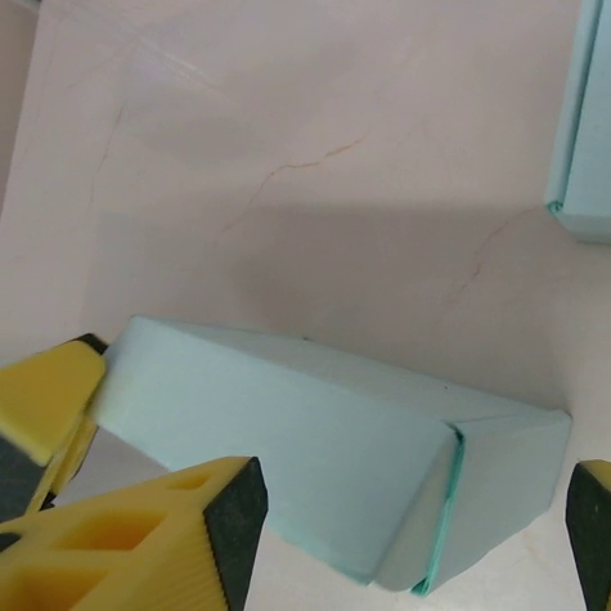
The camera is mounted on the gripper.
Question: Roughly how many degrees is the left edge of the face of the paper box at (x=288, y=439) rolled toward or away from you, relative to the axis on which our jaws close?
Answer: 24 deg away from me

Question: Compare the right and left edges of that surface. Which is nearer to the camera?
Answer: The right edge

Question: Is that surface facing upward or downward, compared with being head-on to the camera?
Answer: Upward

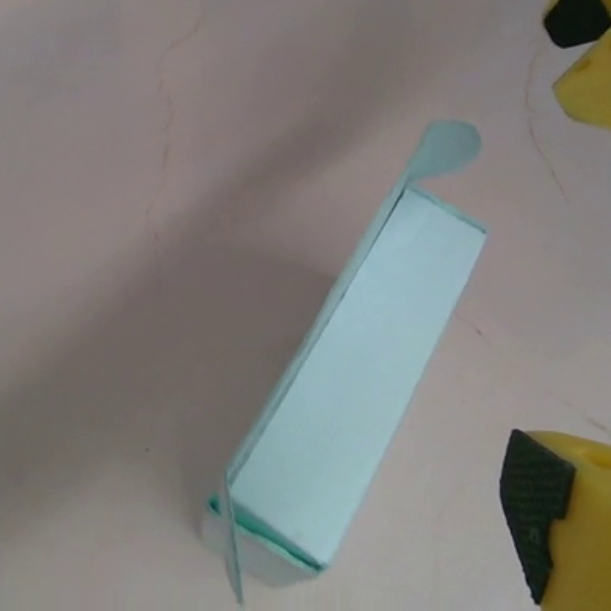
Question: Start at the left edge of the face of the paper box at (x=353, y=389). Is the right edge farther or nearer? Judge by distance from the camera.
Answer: Farther

